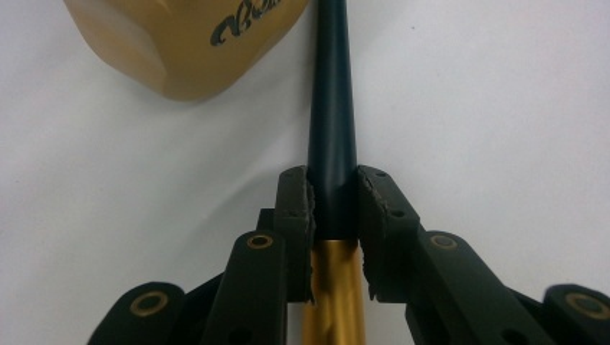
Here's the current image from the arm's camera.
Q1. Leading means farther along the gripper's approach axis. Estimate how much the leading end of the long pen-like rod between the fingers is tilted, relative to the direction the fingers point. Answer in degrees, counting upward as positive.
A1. 59

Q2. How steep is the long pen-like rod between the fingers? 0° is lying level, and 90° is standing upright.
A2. 8 degrees

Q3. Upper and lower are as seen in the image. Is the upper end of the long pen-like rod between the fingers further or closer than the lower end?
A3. further

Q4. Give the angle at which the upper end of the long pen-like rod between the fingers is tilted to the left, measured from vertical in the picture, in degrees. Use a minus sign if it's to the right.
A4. 1

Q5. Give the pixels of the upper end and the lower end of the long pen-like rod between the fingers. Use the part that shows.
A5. x=331, y=0 and x=334, y=239

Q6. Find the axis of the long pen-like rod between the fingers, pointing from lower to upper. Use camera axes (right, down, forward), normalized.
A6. (0.01, -0.97, 0.23)

